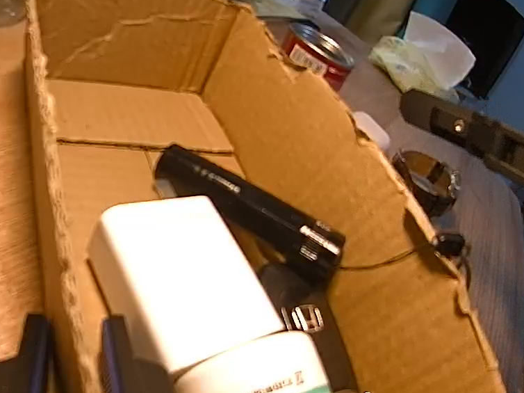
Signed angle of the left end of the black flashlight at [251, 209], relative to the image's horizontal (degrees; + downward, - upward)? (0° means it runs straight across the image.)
-32

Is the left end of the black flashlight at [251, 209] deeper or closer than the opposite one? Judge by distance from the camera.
deeper

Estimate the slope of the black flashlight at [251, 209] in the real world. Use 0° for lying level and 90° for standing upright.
11°

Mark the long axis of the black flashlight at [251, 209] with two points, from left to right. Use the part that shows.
[160, 154] and [339, 266]

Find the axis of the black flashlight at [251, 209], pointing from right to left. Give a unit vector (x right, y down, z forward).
(-0.85, -0.50, 0.18)

